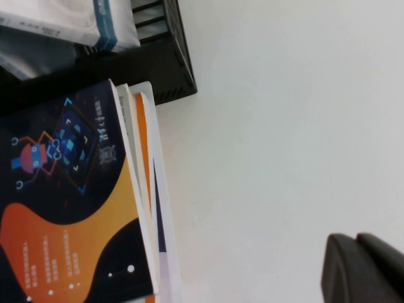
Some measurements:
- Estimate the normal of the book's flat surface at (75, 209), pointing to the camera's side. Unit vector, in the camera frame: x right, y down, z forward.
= (-0.19, -0.34, -0.92)
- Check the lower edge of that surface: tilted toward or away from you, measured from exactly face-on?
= toward
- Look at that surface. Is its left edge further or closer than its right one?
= further
